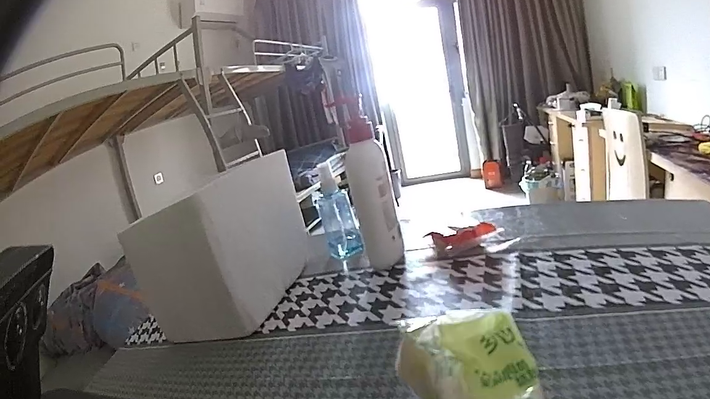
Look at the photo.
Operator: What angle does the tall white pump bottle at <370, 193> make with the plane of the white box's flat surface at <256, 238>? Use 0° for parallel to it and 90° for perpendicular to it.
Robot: 3 degrees
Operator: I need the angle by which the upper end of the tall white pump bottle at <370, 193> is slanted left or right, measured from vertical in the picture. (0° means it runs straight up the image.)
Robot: left by 12 degrees
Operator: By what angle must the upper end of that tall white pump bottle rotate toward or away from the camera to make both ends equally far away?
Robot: turn it away from the camera by 5 degrees
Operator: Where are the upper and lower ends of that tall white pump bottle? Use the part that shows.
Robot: <355, 117> and <388, 269>
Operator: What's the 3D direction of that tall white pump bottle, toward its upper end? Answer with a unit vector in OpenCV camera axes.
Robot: (-0.24, -0.97, -0.09)
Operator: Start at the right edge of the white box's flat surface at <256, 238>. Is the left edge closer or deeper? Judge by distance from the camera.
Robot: closer
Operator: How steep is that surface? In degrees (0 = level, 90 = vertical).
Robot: 88 degrees
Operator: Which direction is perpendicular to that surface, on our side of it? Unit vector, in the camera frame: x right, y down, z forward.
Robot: (0.91, -0.13, -0.39)
